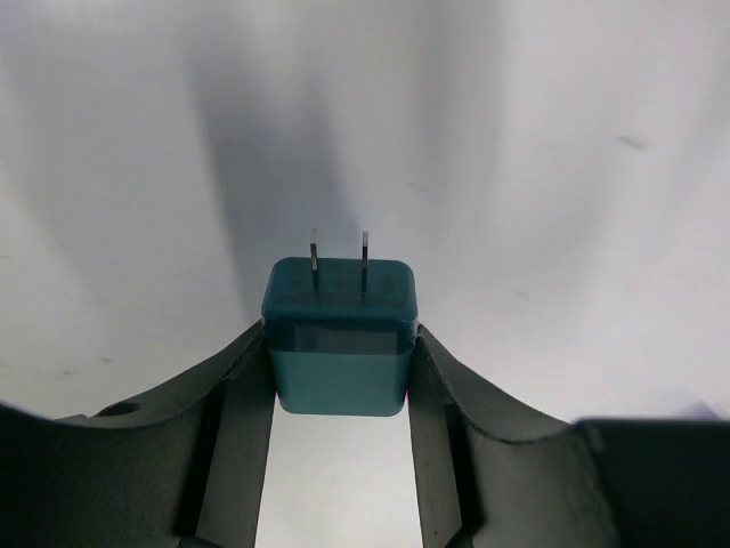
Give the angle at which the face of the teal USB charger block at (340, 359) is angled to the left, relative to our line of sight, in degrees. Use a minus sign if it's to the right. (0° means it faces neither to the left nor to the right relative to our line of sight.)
4

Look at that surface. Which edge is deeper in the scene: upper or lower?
lower

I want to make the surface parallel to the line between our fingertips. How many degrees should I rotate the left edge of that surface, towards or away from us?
0 deg

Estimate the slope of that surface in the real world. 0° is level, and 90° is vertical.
14 deg

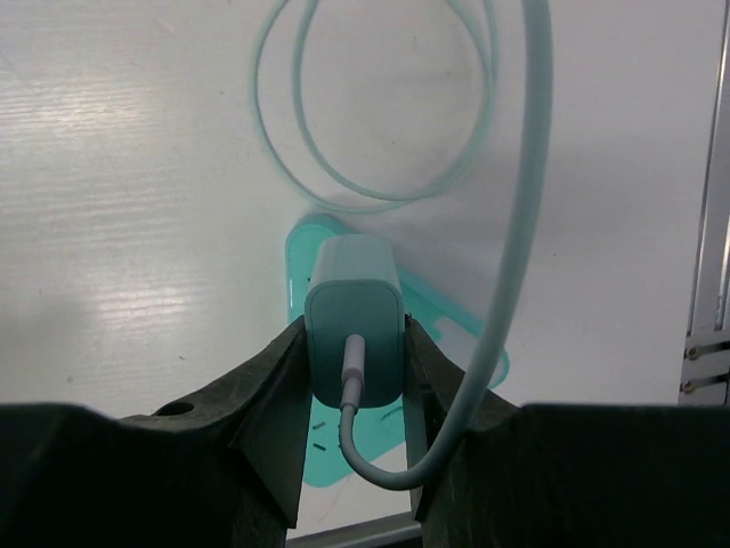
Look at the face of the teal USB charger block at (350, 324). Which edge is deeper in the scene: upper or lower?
lower

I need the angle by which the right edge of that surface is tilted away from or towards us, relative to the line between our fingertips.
away by 5 deg

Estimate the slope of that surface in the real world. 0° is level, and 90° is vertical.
8 deg

